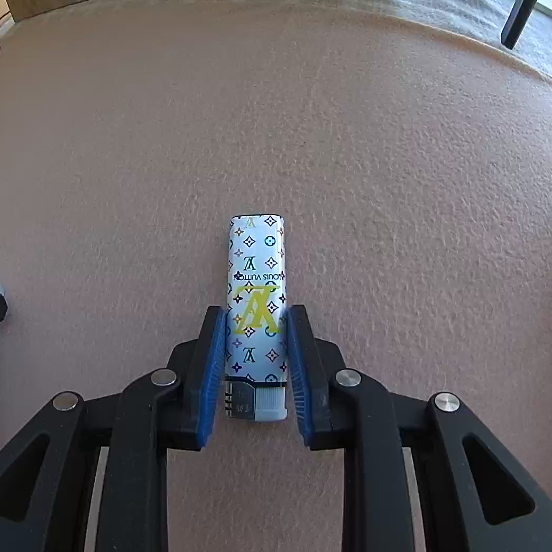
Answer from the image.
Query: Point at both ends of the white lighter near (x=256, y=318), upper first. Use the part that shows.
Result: (x=257, y=214) and (x=255, y=421)
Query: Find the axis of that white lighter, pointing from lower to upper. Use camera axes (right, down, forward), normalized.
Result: x=-0.01, y=-0.96, z=0.27
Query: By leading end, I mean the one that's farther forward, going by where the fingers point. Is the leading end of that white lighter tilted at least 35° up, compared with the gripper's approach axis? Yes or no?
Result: Yes
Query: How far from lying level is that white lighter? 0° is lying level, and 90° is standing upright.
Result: 0°
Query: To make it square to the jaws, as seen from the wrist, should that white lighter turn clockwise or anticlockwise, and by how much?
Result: 0°
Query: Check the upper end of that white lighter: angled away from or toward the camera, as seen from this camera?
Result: Away from the camera
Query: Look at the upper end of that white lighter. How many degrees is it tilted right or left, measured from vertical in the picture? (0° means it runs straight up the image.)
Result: 0°
